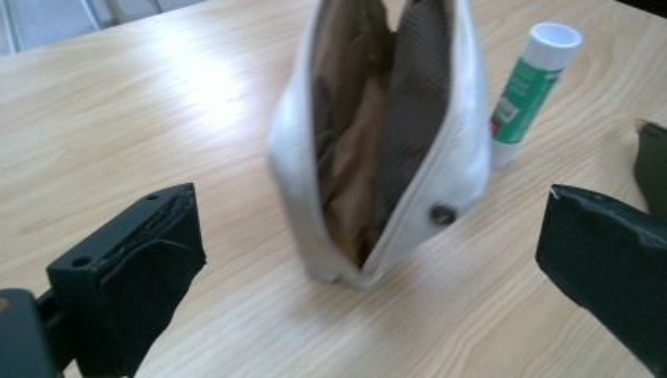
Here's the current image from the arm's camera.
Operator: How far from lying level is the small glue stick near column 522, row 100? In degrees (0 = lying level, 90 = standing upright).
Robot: 88 deg
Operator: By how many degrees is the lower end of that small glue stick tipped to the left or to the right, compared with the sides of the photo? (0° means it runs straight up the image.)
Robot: Left by 26 deg
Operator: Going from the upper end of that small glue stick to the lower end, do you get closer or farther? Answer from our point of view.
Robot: Farther
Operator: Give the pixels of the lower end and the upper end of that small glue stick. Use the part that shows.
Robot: column 490, row 166 and column 559, row 24
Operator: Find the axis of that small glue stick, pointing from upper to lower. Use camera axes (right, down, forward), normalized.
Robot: x=0.03, y=0.62, z=0.78
